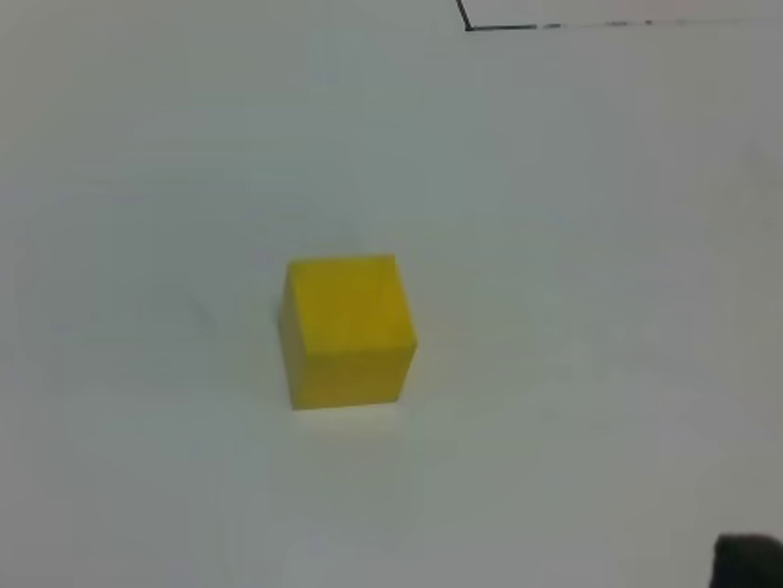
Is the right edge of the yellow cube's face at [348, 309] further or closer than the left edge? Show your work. Normal (right, down, forward): [0.15, -0.60, -0.79]
Result: further
